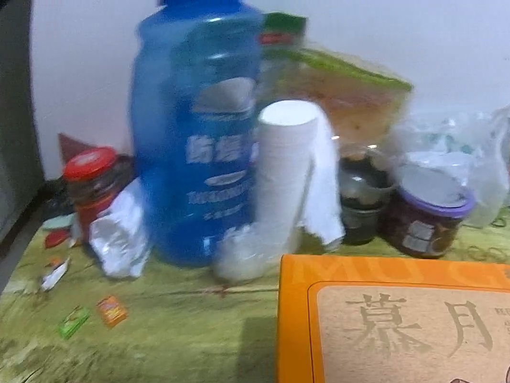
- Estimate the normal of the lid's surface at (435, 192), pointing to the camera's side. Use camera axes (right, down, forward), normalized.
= x=0.04, y=-0.81, z=-0.59
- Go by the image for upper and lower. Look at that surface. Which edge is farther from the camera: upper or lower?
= upper
